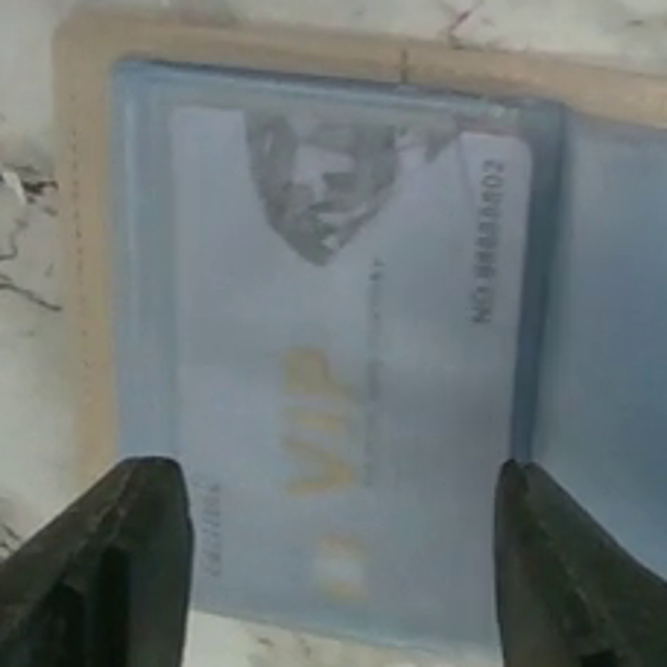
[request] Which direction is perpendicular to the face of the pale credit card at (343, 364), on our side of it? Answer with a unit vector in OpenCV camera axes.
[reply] (-0.34, 0.42, -0.84)
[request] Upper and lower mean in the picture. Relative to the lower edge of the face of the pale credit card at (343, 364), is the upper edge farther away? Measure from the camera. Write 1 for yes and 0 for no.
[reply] 0
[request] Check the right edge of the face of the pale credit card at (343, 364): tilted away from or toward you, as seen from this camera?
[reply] Toward me.
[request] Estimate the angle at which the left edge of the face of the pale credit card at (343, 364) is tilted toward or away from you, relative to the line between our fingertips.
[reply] 18° away from me.
